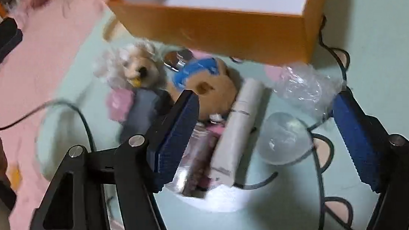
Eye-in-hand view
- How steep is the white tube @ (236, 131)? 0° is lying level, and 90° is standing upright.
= 1 degree
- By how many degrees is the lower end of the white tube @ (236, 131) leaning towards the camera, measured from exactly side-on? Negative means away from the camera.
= 12
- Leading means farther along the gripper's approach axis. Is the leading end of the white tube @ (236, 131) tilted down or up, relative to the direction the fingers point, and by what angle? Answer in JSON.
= {"direction": "up", "degrees": 37}
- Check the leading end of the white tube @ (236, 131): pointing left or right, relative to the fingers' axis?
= Right
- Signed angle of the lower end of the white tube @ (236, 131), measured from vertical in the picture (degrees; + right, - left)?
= -21
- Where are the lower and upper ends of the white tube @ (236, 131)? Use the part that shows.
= (216, 182) and (256, 79)
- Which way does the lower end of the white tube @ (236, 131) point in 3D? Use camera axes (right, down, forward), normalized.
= x=-0.41, y=0.89, z=-0.21
